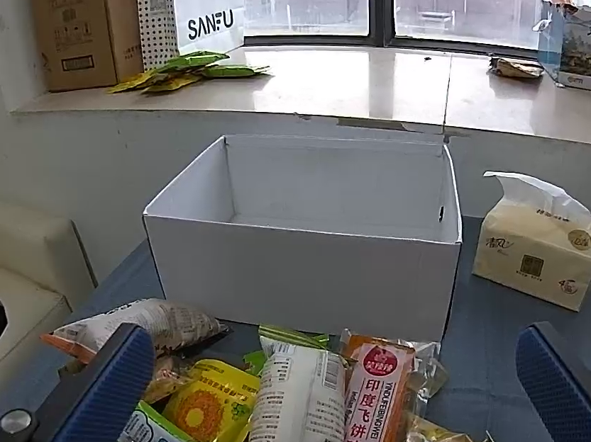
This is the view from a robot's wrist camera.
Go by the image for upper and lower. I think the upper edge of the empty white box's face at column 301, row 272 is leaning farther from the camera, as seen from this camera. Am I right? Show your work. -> Normal (right, down, forward): x=-0.24, y=0.53, z=-0.82
Result: no
